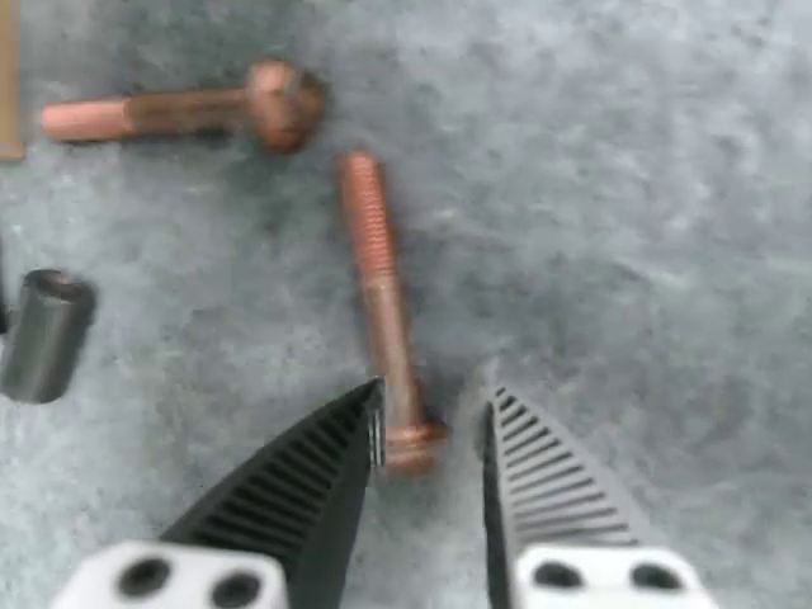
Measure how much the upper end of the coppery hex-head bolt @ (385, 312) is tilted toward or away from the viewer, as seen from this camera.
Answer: toward the viewer by 6°
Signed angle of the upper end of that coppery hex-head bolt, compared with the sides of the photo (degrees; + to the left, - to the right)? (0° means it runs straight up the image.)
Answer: 11
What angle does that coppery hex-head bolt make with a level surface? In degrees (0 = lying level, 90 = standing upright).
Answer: 3°
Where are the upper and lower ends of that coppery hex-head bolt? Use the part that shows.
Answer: (353, 151) and (417, 472)
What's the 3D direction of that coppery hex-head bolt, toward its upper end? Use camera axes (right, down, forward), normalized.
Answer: [-0.19, -0.98, -0.09]
